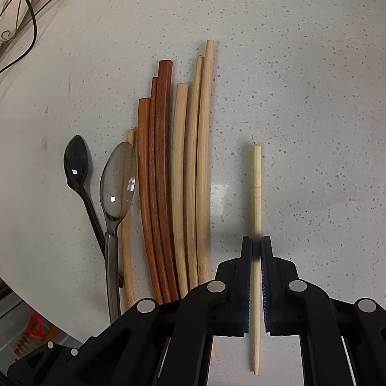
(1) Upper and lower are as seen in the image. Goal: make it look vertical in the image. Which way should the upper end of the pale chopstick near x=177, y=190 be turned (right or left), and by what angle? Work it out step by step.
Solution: Ends: upper x=182, y=82; lower x=184, y=298
Result: turn it right by 1°
